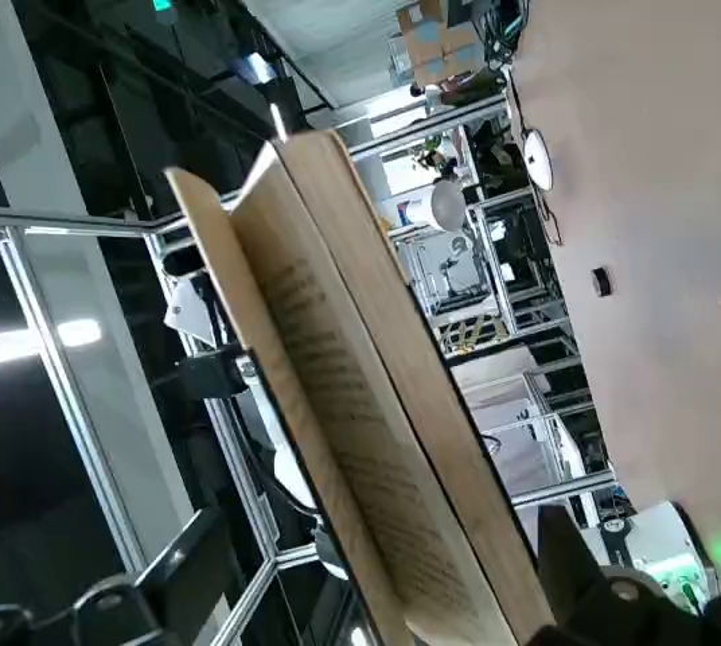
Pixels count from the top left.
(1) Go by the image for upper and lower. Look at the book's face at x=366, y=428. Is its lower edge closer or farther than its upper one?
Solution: Farther.
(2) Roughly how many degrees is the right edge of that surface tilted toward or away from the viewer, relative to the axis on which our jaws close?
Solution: 46° toward.
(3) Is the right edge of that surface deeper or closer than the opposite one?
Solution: Closer.
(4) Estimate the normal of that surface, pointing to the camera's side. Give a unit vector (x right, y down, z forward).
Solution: (-0.78, 0.35, -0.52)
